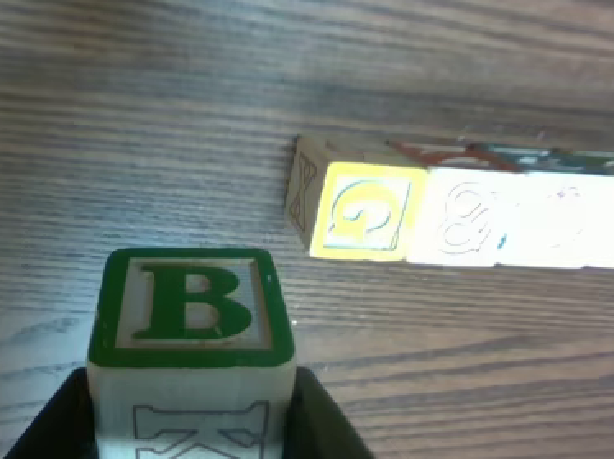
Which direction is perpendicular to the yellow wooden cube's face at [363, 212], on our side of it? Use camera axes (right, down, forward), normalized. x=0.28, y=0.38, z=-0.88
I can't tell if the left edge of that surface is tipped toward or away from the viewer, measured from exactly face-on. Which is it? toward the viewer
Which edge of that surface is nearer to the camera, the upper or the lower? the upper edge
